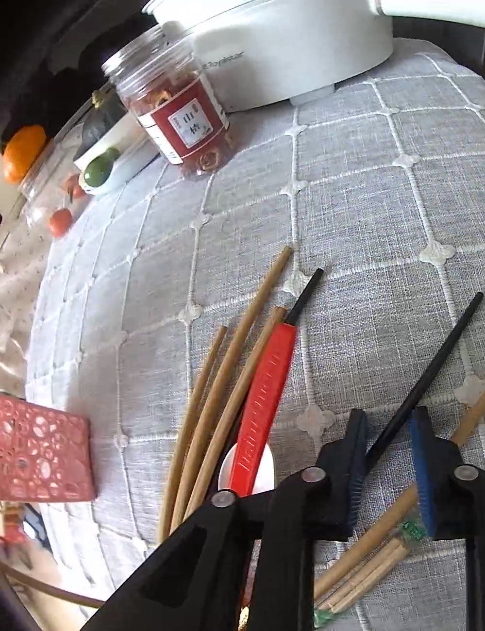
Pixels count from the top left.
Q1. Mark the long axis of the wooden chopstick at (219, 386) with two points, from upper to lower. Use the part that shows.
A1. (289, 246) and (175, 533)

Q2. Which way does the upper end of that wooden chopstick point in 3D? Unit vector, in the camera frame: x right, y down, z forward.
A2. (0.46, -0.88, 0.14)

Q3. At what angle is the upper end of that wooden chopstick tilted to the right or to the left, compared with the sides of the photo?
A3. 22 degrees right

